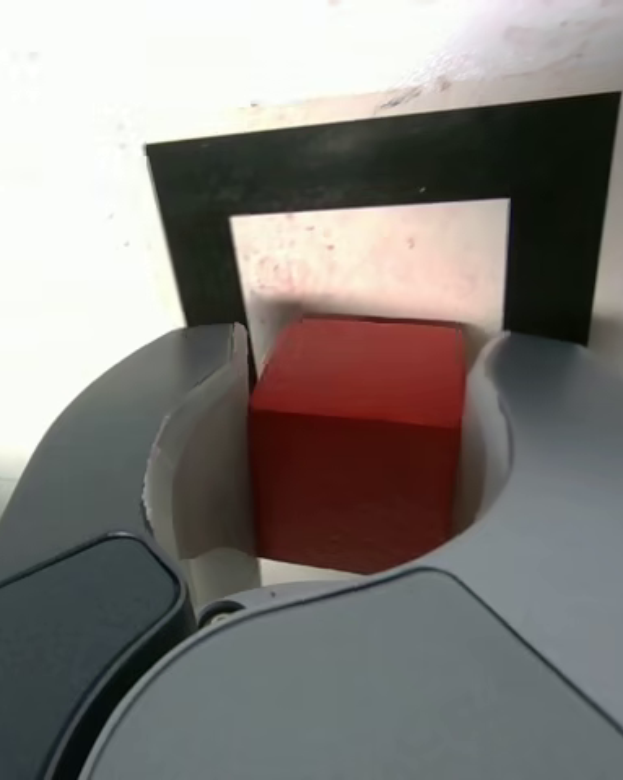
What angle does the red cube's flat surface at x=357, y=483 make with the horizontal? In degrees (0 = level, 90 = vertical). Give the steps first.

Normal (right, down, forward): (-0.21, 0.41, -0.89)
Up: (-0.21, 0.55, -0.81)
Result: 9 degrees

